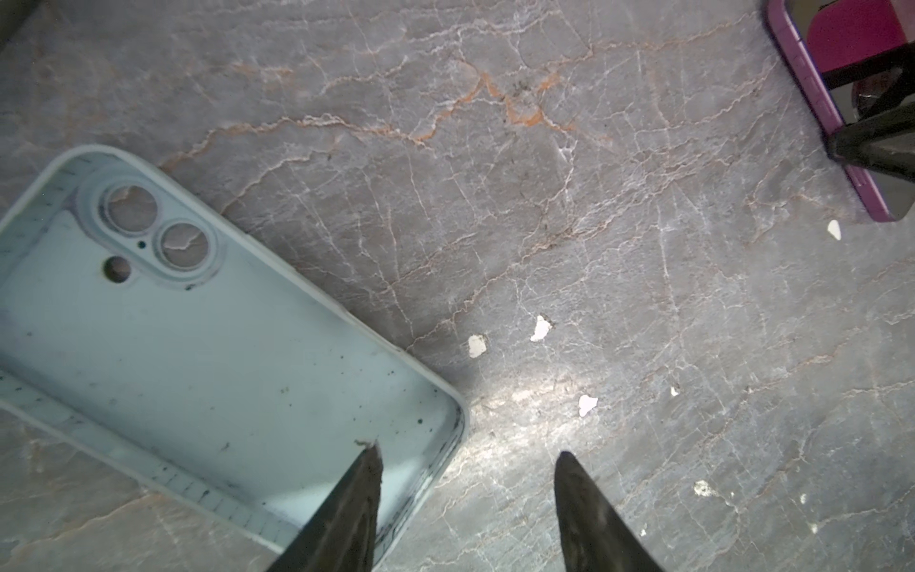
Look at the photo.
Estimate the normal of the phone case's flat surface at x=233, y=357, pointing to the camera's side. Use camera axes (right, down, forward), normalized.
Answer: [0.22, 0.04, -0.98]
